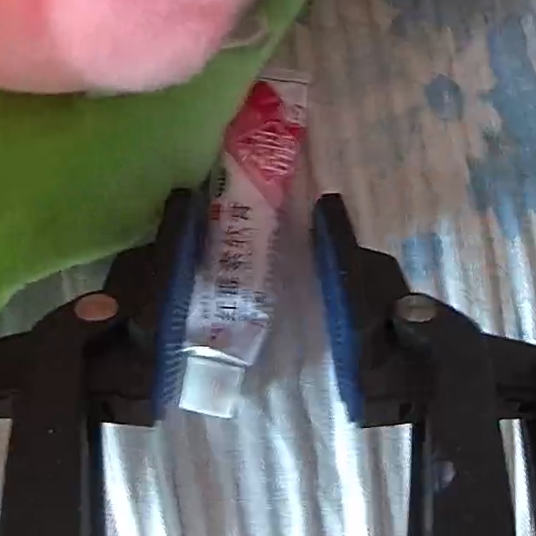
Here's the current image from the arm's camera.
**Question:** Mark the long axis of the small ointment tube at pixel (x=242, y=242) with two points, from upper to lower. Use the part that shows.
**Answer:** (x=277, y=68) and (x=205, y=415)

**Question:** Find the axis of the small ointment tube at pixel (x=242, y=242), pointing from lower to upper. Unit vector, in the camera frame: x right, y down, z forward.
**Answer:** [0.19, -0.98, 0.08]

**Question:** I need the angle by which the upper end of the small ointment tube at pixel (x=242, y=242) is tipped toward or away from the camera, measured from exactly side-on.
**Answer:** away by 7°

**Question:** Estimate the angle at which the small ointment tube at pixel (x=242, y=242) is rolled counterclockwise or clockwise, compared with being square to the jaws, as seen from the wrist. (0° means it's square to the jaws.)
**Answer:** clockwise by 15°

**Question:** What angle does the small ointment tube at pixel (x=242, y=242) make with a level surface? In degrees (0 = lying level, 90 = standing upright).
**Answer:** 2°

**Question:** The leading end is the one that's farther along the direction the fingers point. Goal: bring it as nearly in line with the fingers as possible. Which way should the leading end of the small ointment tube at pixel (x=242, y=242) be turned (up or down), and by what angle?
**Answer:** turn it down by 49°

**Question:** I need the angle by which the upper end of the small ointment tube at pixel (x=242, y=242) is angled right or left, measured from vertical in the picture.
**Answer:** right by 12°

